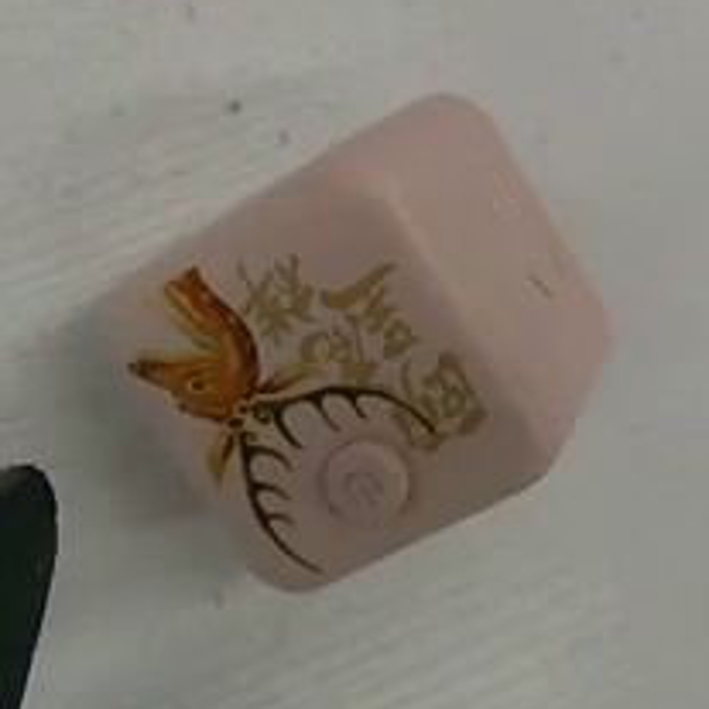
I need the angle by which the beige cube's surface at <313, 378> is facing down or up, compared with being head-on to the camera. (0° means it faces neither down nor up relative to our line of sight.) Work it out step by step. Normal (right, down, forward): [-0.33, 0.33, -0.88]
Result: 22 degrees down
